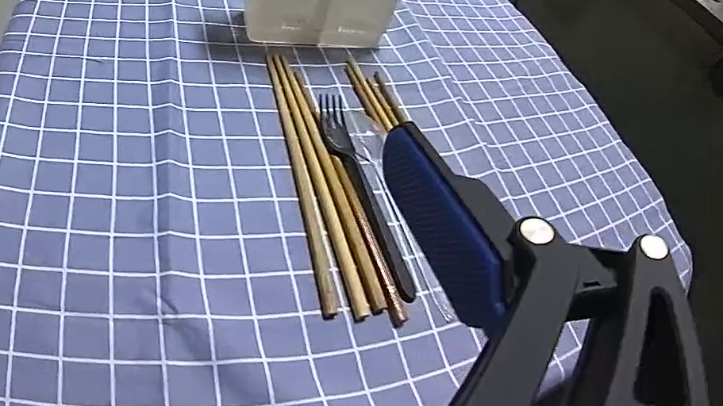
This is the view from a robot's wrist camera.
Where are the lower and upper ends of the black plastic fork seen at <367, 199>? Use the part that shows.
<413, 301> and <318, 97>
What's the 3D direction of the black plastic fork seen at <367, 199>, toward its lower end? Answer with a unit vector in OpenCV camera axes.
x=0.39, y=0.83, z=-0.41
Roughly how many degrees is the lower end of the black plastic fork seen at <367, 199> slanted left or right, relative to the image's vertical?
right by 25°
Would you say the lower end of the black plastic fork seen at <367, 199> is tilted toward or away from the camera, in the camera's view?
toward the camera
